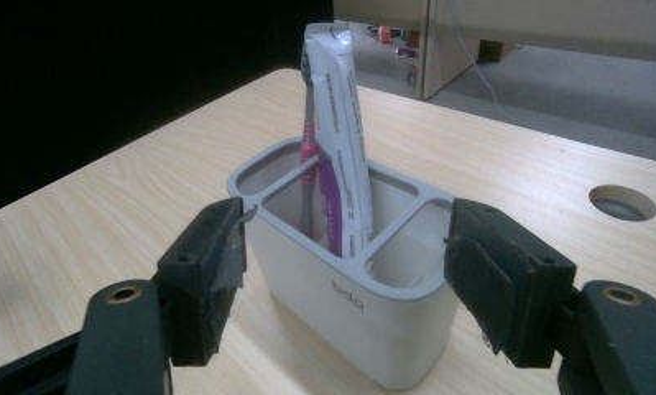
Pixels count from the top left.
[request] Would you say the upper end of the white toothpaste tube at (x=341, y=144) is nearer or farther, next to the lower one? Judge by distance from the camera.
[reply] Nearer.
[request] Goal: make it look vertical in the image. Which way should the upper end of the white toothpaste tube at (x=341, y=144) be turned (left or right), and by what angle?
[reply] Turn it 7 deg right.
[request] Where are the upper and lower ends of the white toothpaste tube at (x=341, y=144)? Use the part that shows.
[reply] (x=325, y=22) and (x=355, y=256)
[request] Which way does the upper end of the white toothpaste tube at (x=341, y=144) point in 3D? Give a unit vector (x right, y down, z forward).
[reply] (-0.14, -0.92, -0.37)
